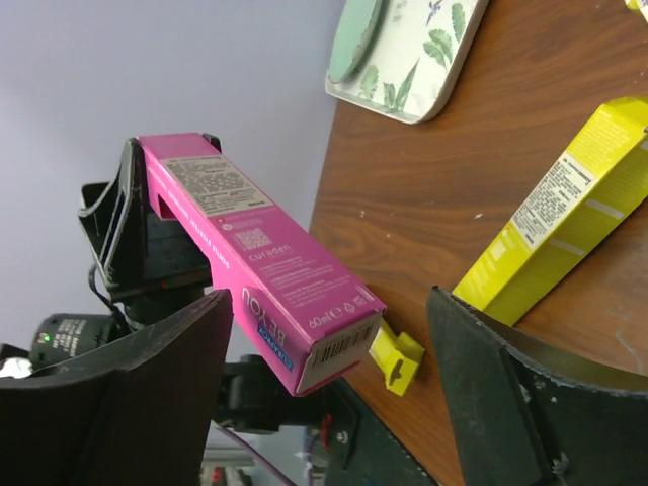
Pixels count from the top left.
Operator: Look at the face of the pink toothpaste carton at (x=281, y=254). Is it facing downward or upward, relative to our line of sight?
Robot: Upward.
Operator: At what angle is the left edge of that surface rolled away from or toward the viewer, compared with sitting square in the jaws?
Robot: 8 degrees toward the viewer.
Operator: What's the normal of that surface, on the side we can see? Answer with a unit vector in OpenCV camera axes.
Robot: [0.13, -0.78, -0.61]
